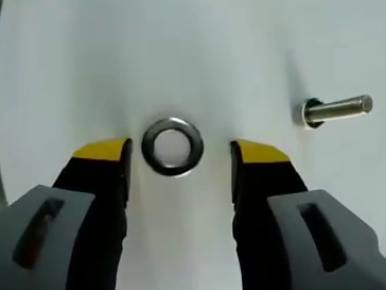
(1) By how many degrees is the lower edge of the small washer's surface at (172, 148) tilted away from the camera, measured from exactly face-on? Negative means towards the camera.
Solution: 7
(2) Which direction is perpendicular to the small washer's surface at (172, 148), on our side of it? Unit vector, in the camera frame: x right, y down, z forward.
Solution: x=0.07, y=0.11, z=-0.99
